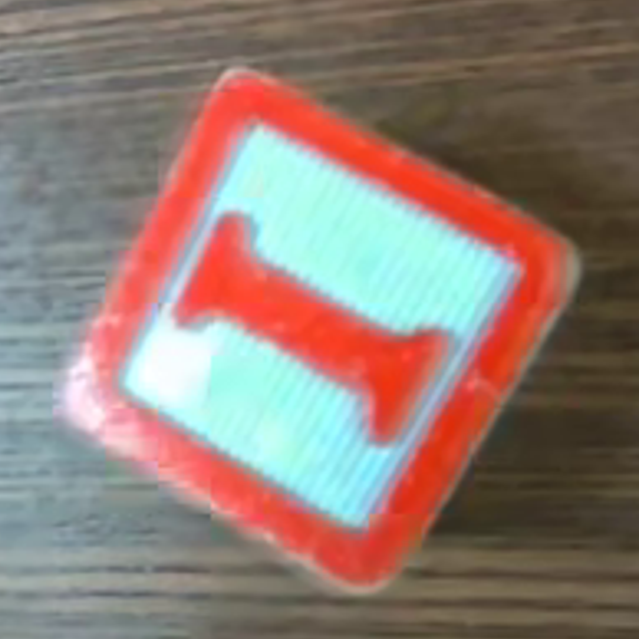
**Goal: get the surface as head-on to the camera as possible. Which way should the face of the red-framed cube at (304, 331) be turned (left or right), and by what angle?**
Turn it right by 14°.

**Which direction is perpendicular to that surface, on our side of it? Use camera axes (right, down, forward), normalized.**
(-0.22, -0.01, -0.97)

